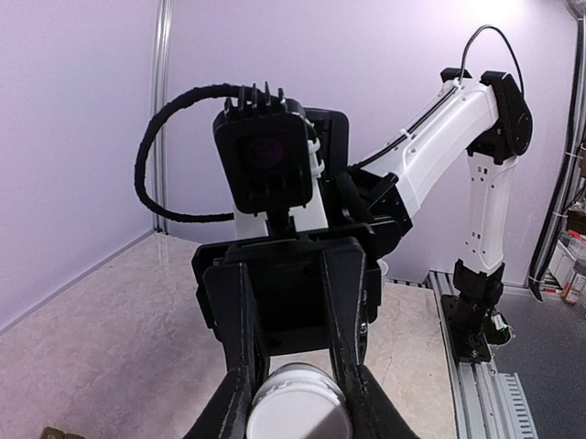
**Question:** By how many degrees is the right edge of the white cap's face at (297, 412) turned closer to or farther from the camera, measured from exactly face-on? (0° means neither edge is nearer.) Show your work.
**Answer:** Normal (right, down, forward): (-0.02, -0.36, -0.93)
Result: closer by 1 degree

